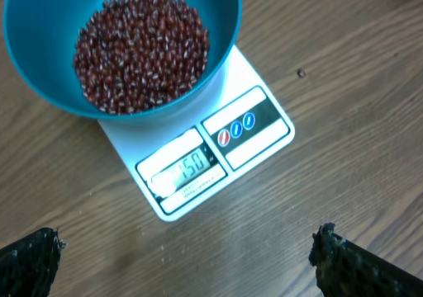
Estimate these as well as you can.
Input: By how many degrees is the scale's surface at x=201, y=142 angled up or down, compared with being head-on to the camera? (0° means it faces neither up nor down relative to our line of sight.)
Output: up by 7°
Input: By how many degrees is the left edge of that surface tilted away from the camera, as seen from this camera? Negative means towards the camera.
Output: -4
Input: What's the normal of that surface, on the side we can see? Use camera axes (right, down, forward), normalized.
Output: x=0.10, y=-0.11, z=-0.99
